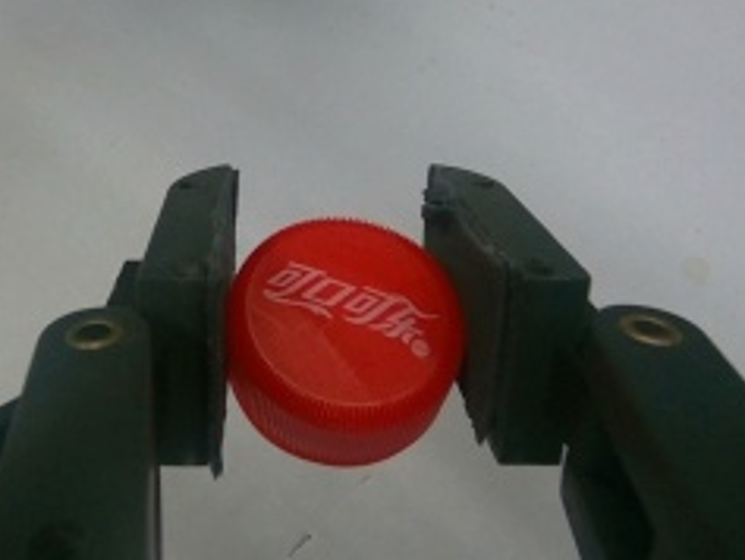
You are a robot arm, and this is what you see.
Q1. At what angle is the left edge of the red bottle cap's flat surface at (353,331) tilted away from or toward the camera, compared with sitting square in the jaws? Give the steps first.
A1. Normal (right, down, forward): [0.20, -0.46, -0.86]
Line between the fingertips: [0.99, -0.01, 0.15]
Result: toward by 4°

